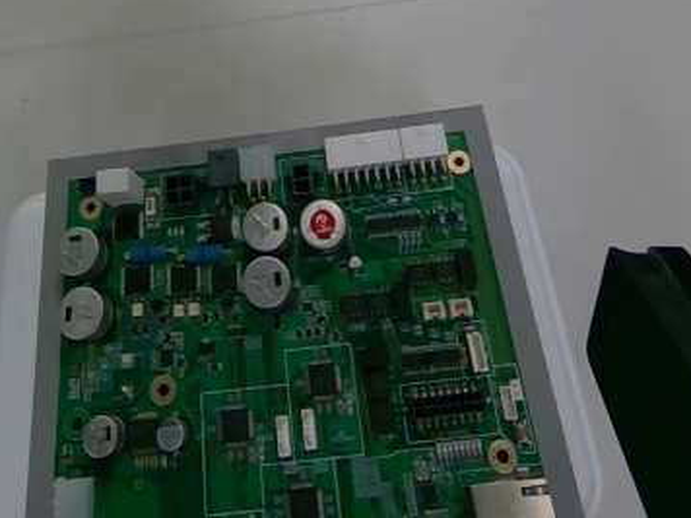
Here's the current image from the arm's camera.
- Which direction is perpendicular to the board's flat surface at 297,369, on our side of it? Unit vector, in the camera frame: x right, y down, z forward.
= x=-0.04, y=-0.10, z=-0.99
